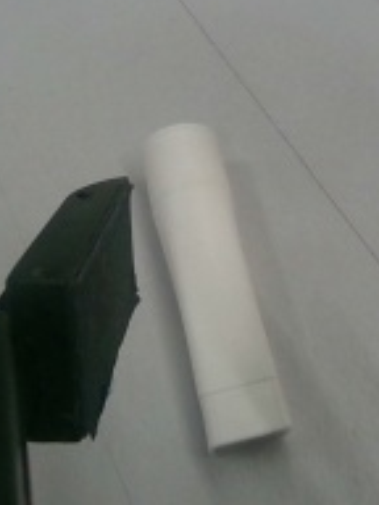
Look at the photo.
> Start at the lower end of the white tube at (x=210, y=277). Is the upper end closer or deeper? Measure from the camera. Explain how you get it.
Ends: upper (x=169, y=127); lower (x=256, y=439)
Axis, lower to upper (right, down, forward): (-0.24, -0.88, 0.42)
Result: Deeper
